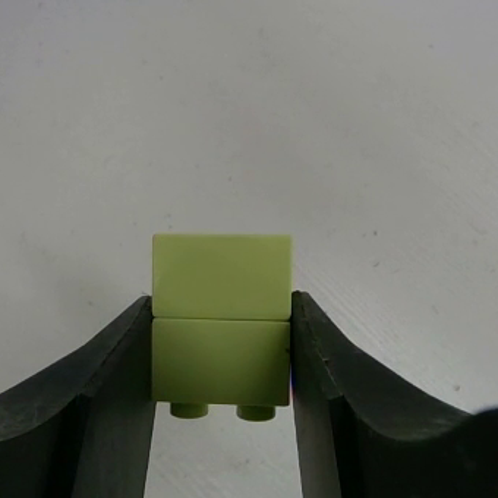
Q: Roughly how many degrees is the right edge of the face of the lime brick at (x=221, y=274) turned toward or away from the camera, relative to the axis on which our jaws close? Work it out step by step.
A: Normal (right, down, forward): [-0.05, 0.02, -1.00]
Line between the fingertips: [1.00, -0.01, 0.00]
Result: Toward the camera by 3°.
